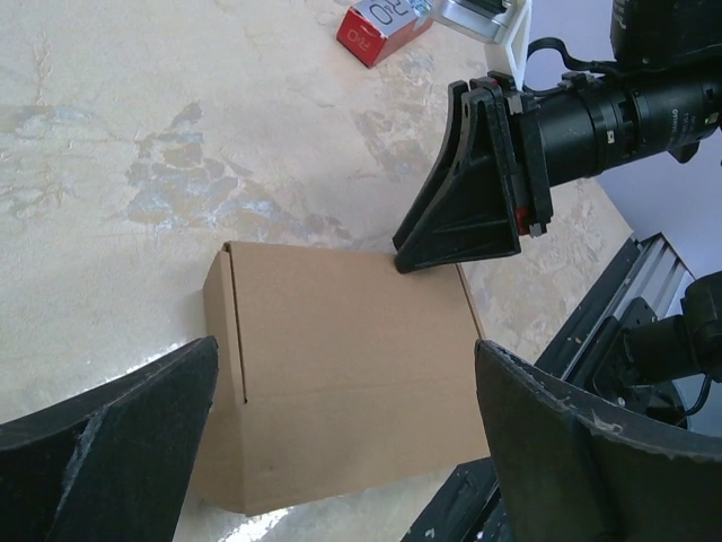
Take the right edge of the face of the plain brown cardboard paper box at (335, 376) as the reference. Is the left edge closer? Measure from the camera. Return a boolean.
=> true
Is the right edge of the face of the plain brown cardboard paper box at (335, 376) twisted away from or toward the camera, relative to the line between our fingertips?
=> away
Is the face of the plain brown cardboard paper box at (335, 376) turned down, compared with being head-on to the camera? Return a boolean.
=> false
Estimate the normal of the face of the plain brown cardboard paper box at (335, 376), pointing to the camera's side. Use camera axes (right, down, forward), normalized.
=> x=0.49, y=-0.43, z=-0.76
